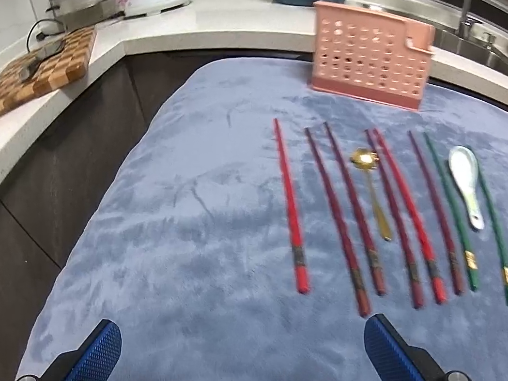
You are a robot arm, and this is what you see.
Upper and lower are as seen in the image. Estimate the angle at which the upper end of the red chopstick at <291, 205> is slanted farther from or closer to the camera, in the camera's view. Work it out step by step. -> Ends: upper <275, 117>; lower <303, 293>
Axis, lower to upper (right, down, forward): (-0.04, -0.70, 0.71)
Result: 47° farther
